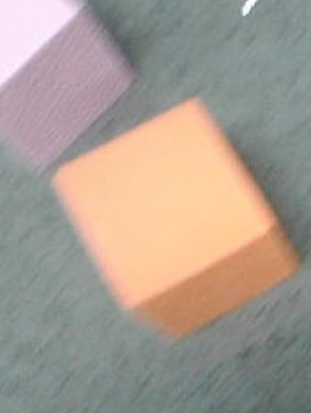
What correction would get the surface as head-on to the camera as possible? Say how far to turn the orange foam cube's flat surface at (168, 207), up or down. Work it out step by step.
Normal (right, down, forward): x=-0.29, y=-0.35, z=-0.89
Result: turn it down by 21°
